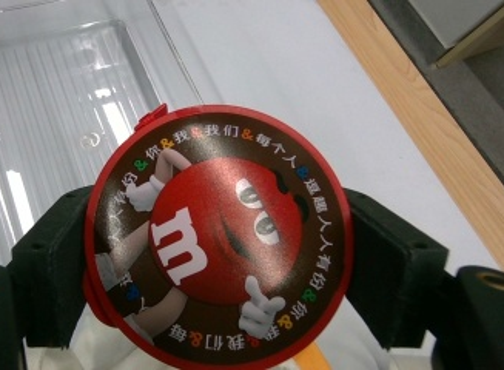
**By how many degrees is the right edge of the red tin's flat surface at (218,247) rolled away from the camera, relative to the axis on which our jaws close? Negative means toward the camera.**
0

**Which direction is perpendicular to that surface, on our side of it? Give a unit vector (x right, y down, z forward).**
(0.20, -0.11, -0.97)

